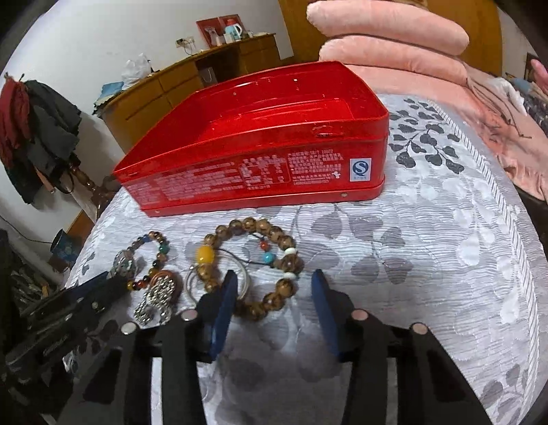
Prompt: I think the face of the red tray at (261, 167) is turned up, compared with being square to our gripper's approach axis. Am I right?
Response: No

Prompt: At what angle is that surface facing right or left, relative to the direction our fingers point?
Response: 8° left

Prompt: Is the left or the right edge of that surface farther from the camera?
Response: The left edge

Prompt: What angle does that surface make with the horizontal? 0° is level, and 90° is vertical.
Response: 89°

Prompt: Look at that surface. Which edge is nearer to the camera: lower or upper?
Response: The upper edge

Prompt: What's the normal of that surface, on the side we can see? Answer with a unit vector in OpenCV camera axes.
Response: [-0.12, 0.76, -0.65]

